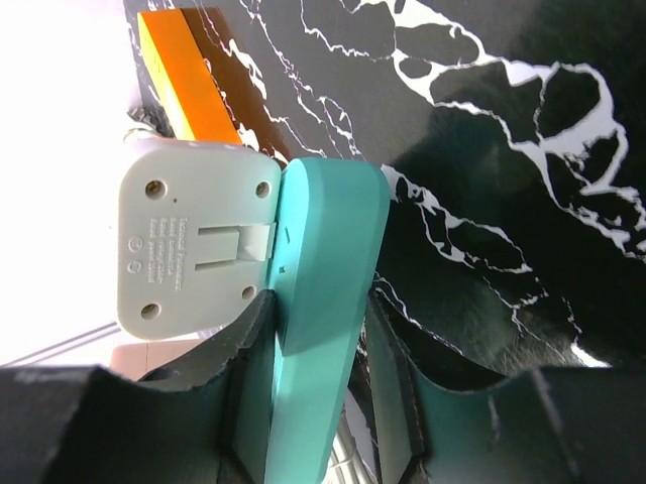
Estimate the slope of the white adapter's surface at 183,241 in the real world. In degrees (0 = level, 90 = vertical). 85 degrees
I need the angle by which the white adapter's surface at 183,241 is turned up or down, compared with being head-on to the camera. 23 degrees down
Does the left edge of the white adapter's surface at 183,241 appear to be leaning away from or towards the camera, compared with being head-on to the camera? towards the camera
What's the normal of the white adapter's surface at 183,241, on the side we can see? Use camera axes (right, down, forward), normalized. [0.61, 0.37, -0.71]
